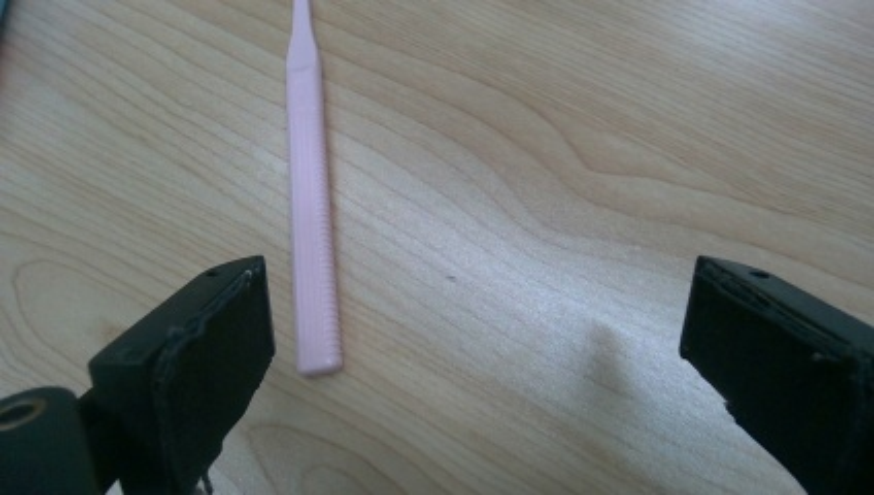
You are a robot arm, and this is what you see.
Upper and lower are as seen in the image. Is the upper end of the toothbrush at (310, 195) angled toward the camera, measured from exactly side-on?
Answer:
No.
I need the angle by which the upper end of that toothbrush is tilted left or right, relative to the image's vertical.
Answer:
Left by 2 degrees.
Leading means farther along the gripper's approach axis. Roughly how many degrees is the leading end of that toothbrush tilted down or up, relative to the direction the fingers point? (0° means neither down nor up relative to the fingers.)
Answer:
Up by 54 degrees.
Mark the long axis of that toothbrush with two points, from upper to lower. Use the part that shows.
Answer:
(302, 0) and (318, 374)
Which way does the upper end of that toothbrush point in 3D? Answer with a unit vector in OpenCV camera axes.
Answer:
[-0.13, -0.94, 0.30]
